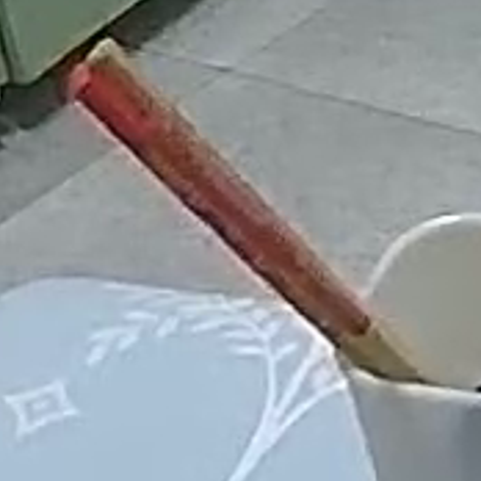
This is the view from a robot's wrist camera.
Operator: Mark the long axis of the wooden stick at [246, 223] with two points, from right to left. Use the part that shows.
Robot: [414, 387] and [80, 57]
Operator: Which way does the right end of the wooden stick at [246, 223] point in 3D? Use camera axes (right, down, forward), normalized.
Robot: [0.63, 0.61, 0.47]
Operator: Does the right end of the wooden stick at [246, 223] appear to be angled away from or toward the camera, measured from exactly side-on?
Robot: Away
